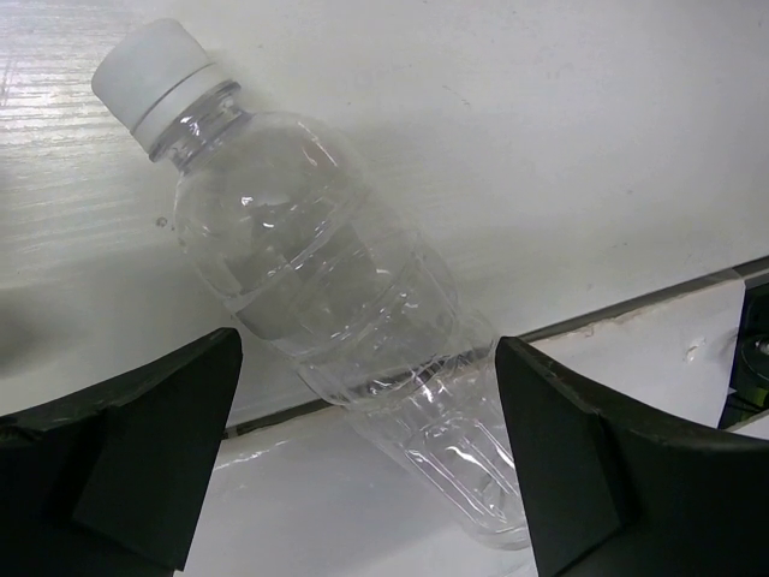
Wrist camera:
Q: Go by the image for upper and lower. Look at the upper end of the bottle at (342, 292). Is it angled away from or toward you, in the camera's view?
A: Toward me.
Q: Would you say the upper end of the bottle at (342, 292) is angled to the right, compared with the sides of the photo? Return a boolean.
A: False
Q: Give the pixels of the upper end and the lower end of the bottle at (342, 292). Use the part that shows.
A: (132, 33) and (538, 533)
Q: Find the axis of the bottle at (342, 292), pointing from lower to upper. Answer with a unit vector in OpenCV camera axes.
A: (-0.55, -0.73, -0.41)
